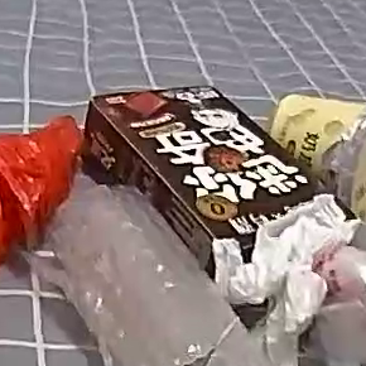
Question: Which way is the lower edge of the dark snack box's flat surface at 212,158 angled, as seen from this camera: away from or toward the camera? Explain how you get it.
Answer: Normal (right, down, forward): x=0.19, y=-0.81, z=-0.56
Result: Toward the camera.

